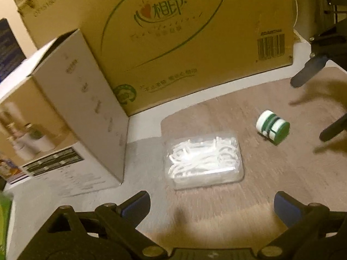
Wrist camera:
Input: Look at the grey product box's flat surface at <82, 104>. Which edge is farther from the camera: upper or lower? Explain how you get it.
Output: Normal (right, down, forward): (0.95, -0.26, -0.19)
Result: The upper edge
